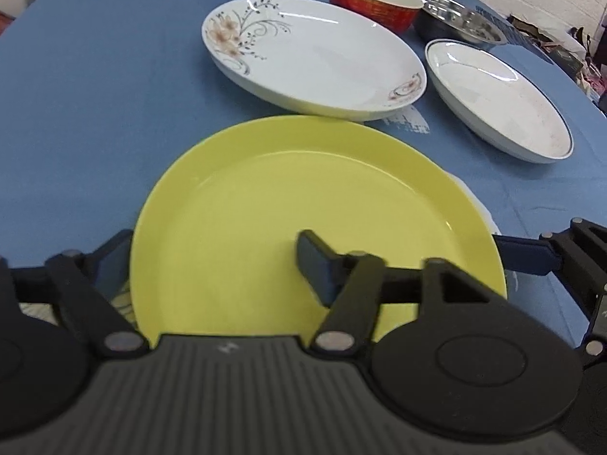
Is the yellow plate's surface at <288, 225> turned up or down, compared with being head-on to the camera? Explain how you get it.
Normal (right, down, forward): (0.26, -0.48, -0.84)
Result: Up.

